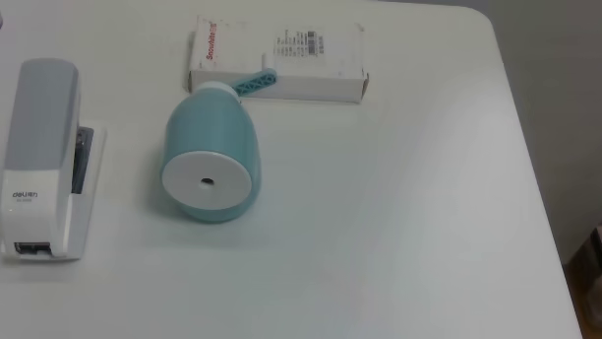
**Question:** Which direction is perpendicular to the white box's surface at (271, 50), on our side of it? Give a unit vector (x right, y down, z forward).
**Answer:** (0.06, -0.62, -0.78)

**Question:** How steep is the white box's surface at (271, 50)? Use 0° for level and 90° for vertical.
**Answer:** 3°.

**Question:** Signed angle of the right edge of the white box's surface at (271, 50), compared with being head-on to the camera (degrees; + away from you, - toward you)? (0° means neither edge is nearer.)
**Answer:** 2

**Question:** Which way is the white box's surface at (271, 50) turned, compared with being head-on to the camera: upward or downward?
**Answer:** Upward.

